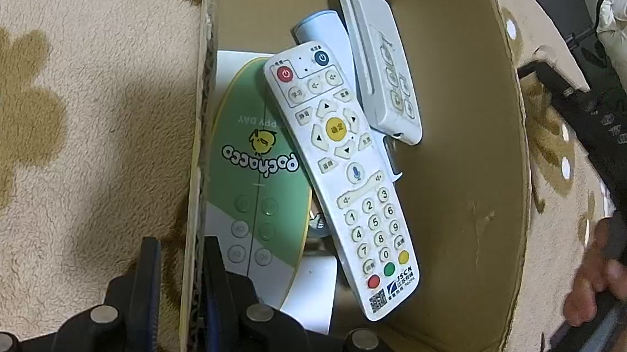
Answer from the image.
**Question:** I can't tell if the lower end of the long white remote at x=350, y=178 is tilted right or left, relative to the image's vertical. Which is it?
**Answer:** Right

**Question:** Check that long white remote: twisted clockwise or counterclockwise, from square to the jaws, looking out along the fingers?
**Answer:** Counterclockwise

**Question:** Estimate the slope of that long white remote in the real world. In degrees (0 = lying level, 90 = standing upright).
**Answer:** 6°

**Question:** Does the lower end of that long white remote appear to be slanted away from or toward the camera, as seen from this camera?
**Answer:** Away

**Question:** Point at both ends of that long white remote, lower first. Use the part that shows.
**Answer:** x=391, y=314 and x=291, y=47

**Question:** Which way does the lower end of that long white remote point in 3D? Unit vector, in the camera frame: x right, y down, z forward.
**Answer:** (0.39, 0.91, 0.16)

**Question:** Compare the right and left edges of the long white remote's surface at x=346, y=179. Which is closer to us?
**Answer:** Left

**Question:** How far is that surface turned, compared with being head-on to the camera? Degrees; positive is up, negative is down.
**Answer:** 1

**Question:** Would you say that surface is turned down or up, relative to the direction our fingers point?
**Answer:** Up

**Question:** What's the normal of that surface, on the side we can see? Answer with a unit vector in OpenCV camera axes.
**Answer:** (0.44, -0.03, -0.90)

